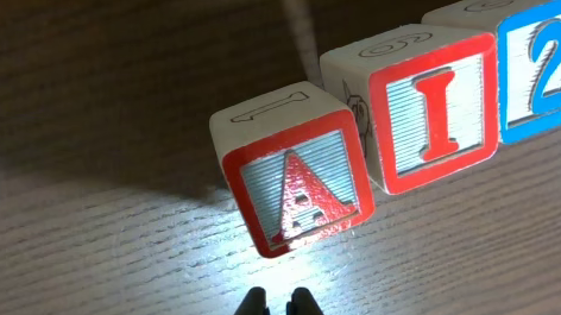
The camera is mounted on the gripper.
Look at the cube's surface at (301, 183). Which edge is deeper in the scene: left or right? right
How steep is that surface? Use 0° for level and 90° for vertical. 0 deg
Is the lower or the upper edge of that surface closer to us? upper
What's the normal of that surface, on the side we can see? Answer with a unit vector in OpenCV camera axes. x=0.24, y=0.36, z=-0.90
